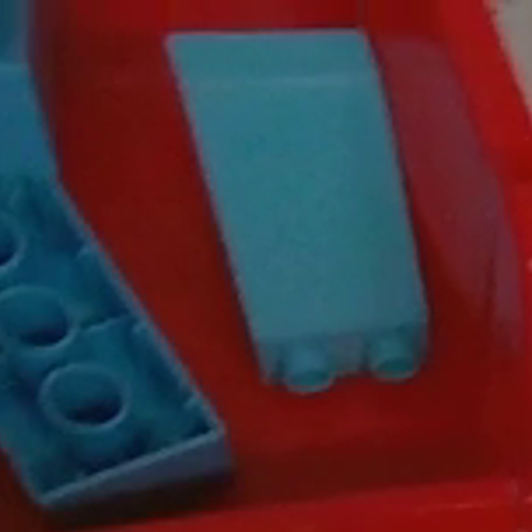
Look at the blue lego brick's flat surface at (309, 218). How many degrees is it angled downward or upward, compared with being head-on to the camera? 14° downward
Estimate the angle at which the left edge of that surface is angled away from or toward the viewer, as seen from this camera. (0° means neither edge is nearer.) 7° toward the viewer
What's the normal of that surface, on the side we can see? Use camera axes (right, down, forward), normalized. [0.09, 0.27, -0.96]
